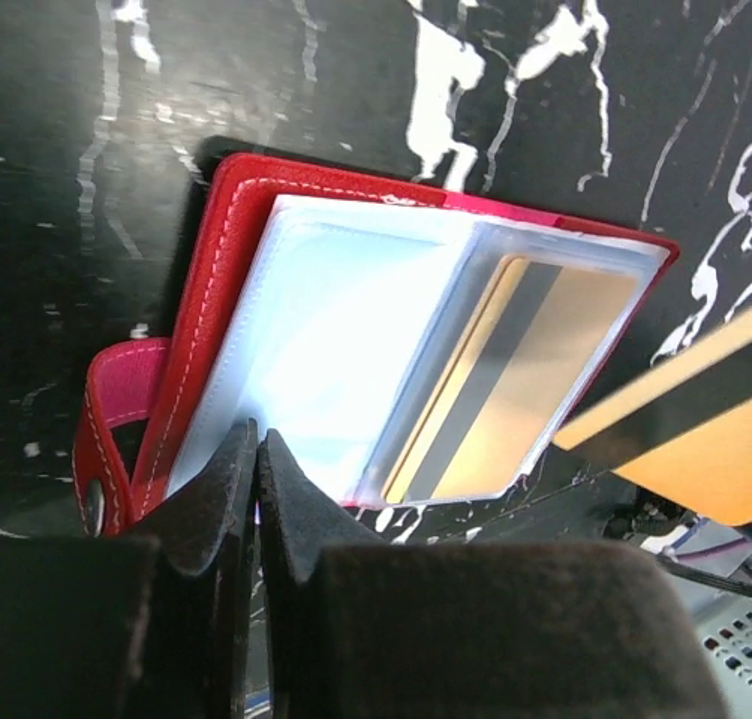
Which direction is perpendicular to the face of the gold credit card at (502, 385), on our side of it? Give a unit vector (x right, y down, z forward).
x=0.50, y=0.55, z=-0.68
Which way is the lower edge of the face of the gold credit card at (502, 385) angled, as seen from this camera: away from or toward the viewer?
Away from the viewer
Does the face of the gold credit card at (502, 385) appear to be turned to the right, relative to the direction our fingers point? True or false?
True
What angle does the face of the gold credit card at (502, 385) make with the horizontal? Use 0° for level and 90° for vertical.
4 degrees
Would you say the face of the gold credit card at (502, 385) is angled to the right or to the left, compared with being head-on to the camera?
To the right
